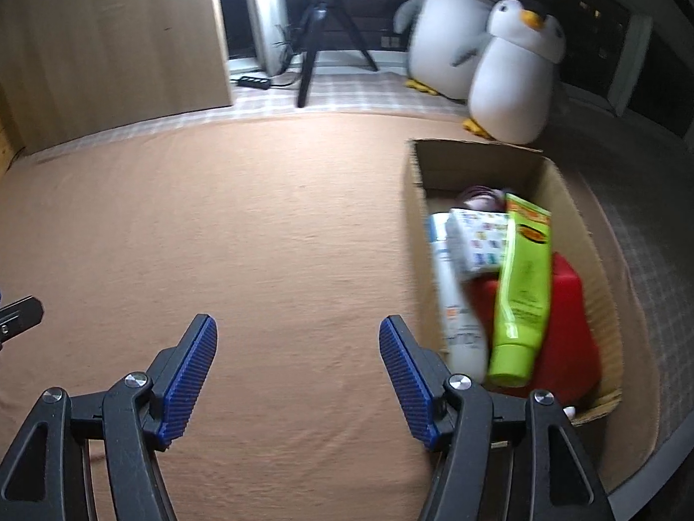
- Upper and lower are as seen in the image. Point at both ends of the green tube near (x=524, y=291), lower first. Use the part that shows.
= (x=507, y=387) and (x=528, y=194)
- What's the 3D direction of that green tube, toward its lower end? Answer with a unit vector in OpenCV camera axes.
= [-0.41, 0.75, -0.51]
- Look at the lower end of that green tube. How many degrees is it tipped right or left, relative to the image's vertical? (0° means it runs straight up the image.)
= Left by 6 deg.
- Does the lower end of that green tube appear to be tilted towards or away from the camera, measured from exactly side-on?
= Towards.
